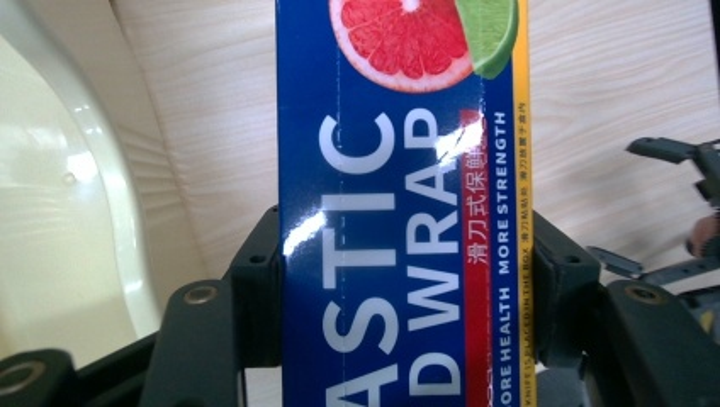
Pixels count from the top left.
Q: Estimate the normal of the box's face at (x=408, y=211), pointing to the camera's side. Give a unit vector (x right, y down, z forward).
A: [0.03, -0.01, -1.00]
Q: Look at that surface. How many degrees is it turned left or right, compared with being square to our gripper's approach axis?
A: 2° right
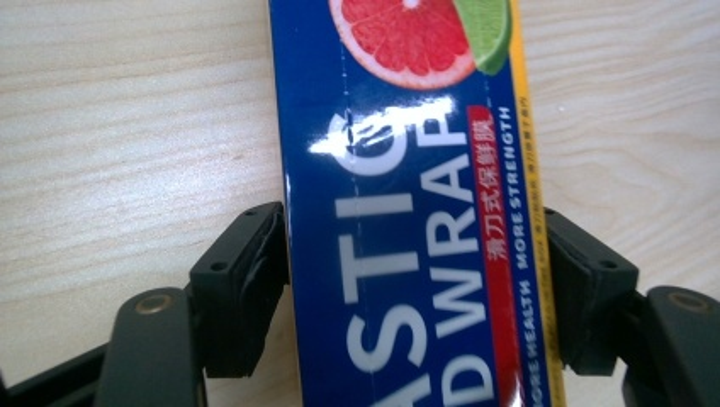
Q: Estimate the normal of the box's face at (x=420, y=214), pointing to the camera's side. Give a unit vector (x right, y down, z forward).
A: [0.12, -0.09, -0.99]
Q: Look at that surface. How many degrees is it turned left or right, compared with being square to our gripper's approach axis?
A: 8° right
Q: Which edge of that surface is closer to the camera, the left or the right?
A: Left
